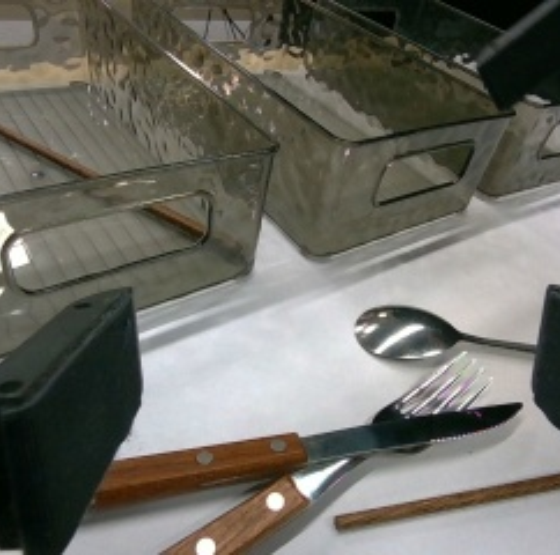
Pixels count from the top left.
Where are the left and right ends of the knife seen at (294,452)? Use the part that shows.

(93,487) and (486,418)

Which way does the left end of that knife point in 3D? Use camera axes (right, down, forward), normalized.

x=-0.95, y=0.05, z=-0.31

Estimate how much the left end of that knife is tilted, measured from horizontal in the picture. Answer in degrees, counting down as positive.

10

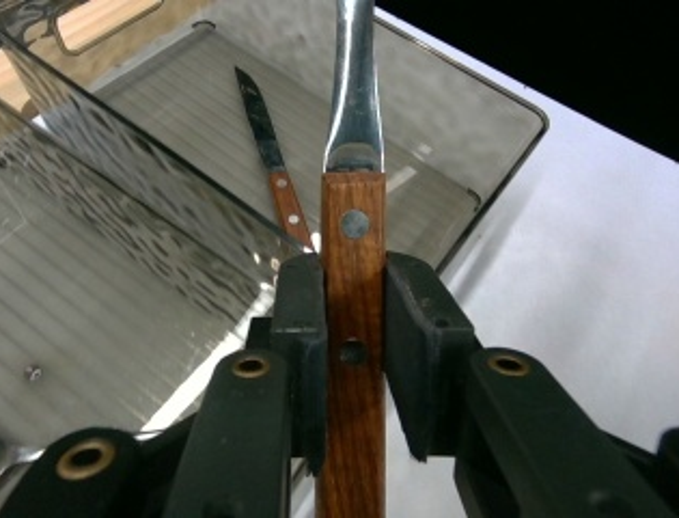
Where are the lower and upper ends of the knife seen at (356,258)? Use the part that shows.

(355,517) and (356,0)

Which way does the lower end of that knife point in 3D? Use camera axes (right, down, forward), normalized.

x=0.00, y=1.00, z=0.04

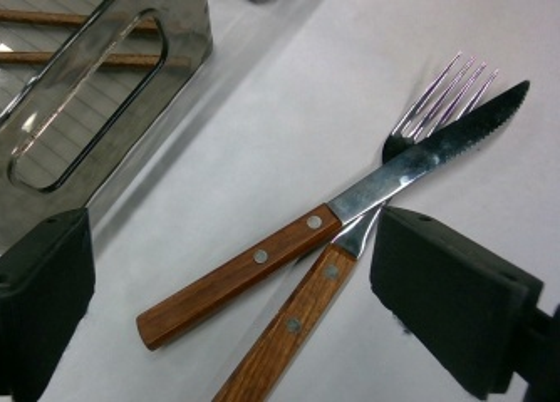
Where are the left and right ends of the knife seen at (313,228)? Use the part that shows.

(140,336) and (534,90)

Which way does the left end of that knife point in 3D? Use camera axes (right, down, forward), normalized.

x=-0.83, y=0.52, z=-0.21

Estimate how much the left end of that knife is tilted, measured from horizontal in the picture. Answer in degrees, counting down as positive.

32

